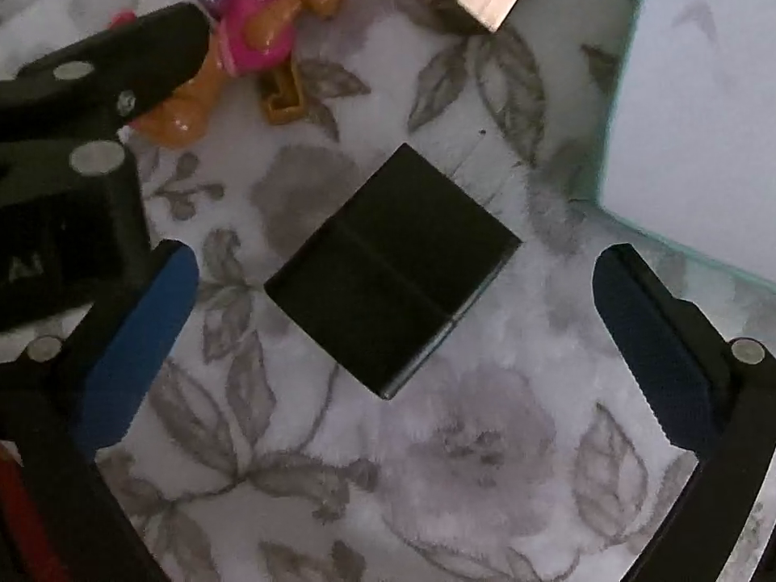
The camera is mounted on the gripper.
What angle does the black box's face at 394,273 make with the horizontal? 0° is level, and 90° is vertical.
4 degrees
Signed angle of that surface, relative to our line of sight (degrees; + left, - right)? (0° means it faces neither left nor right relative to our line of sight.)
7
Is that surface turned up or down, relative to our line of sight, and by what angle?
4 degrees down
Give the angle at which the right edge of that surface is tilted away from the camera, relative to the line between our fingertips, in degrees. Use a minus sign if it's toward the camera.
-7
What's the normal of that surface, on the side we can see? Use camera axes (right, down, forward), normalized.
(-0.13, 0.10, -0.99)
